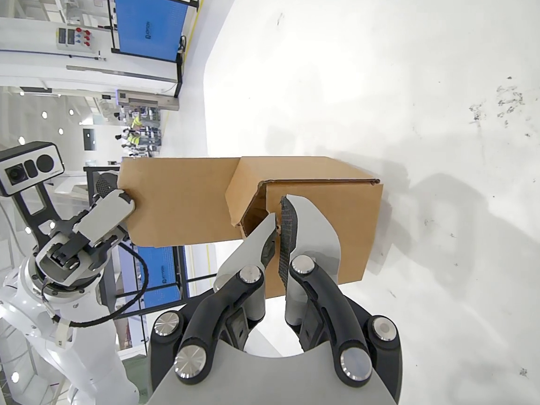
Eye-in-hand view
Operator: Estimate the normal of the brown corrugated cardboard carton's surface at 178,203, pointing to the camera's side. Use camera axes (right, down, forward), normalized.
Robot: x=0.10, y=0.32, z=-0.94
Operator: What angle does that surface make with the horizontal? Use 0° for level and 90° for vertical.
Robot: 68 degrees
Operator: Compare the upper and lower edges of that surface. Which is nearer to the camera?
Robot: upper
